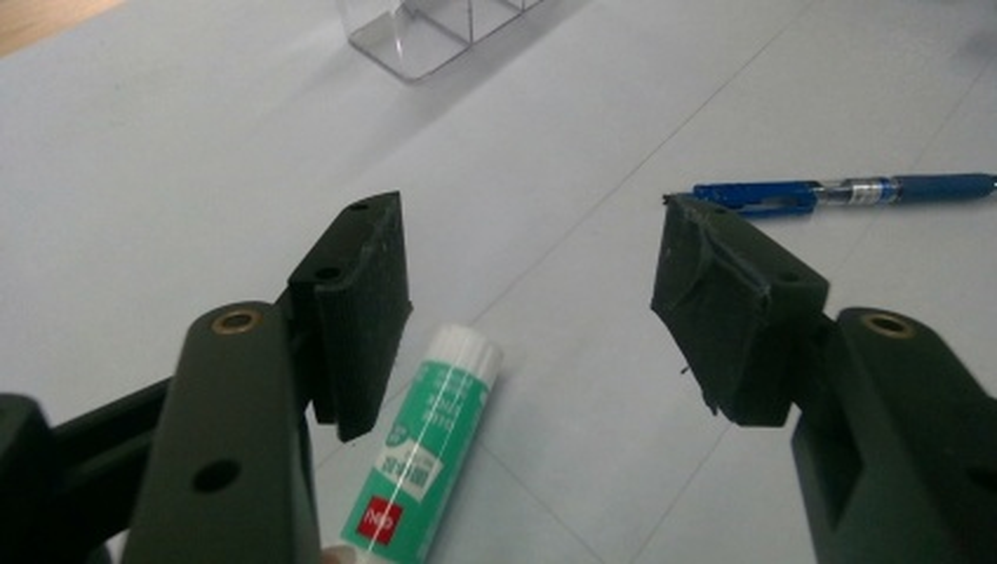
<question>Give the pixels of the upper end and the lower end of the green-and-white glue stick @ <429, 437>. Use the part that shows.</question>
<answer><474, 333> and <379, 556></answer>
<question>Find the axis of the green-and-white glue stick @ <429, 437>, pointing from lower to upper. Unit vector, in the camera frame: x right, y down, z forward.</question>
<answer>[0.35, -0.82, 0.46]</answer>
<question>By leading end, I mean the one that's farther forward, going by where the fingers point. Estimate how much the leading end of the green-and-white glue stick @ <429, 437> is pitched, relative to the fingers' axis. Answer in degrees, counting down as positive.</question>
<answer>-43</answer>
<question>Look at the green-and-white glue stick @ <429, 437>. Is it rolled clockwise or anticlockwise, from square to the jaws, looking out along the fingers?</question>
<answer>Clockwise.</answer>
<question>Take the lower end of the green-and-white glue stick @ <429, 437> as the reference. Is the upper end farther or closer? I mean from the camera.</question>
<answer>Farther.</answer>
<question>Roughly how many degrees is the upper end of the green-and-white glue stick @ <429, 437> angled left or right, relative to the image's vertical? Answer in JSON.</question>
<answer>{"direction": "right", "degrees": 23}</answer>
